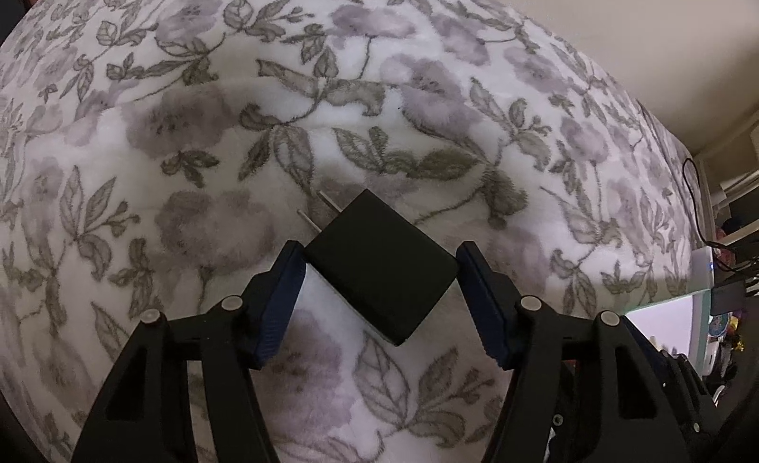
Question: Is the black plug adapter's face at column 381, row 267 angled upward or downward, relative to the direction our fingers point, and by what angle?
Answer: Upward by 43 degrees.

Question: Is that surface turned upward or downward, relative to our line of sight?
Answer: Upward.

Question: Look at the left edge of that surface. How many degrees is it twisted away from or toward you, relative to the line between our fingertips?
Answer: Toward me by 7 degrees.

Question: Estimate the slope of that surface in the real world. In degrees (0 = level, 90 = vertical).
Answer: 6 degrees.

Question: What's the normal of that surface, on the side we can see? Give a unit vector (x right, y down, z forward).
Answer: x=0.14, y=-0.27, z=-0.95

